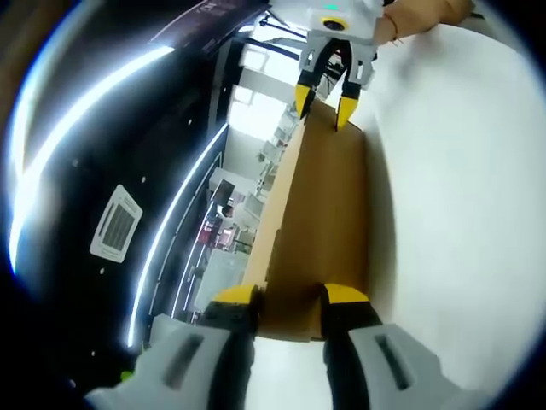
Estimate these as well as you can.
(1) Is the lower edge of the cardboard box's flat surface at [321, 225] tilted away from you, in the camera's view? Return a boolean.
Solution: False
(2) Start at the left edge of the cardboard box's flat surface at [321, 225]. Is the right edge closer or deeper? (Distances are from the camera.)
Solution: Deeper.
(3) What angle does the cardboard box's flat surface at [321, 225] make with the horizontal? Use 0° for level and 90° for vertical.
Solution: 85 deg.
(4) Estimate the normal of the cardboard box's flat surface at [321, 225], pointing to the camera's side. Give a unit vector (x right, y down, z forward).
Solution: [0.38, -0.38, -0.84]
